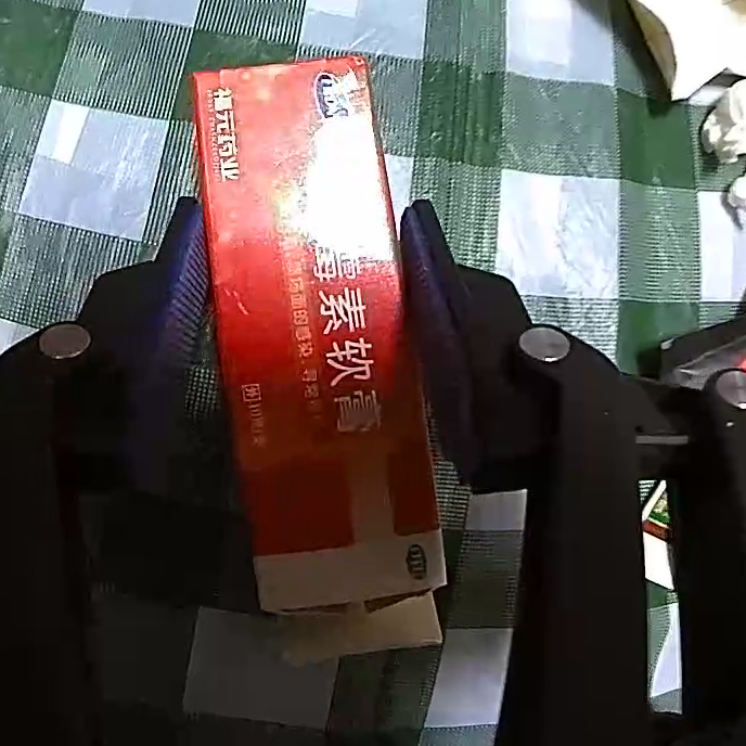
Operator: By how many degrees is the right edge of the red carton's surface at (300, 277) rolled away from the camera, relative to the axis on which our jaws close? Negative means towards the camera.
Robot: -1
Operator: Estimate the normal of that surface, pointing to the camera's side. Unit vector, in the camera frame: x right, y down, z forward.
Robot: x=0.10, y=0.09, z=-0.99
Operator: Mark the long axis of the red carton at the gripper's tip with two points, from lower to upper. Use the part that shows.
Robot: (350, 609) and (275, 63)
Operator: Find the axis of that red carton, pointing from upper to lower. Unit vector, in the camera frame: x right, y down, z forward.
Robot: x=0.14, y=0.98, z=0.12
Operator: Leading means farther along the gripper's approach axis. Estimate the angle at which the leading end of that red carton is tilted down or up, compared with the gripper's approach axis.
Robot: 53 deg up
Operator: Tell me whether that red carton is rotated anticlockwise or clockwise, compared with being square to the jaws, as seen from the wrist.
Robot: anticlockwise
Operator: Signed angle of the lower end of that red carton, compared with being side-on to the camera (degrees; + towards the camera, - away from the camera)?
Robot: -4
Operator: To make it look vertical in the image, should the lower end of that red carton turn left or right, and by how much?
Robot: turn it 8 deg left
